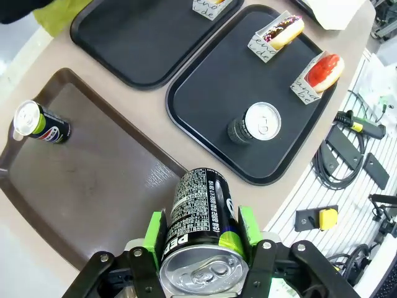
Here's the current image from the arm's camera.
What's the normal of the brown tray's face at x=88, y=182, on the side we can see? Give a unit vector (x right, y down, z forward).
[0.11, -0.04, -0.99]
